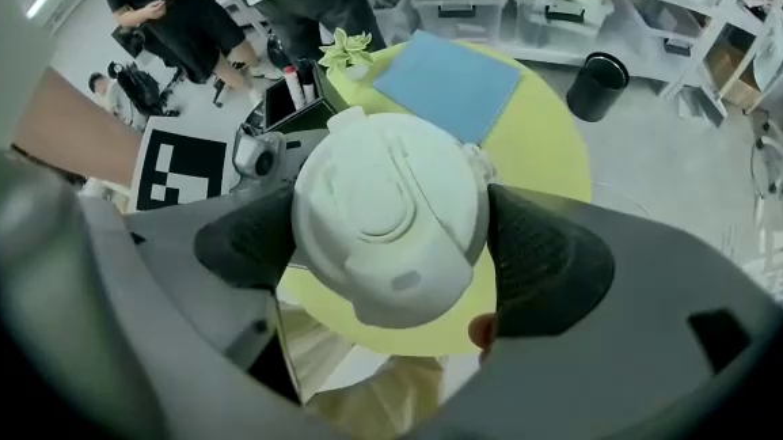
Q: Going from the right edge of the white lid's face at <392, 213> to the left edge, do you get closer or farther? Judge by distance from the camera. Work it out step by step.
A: Normal (right, down, forward): (-0.18, 0.07, -0.98)
Result: farther
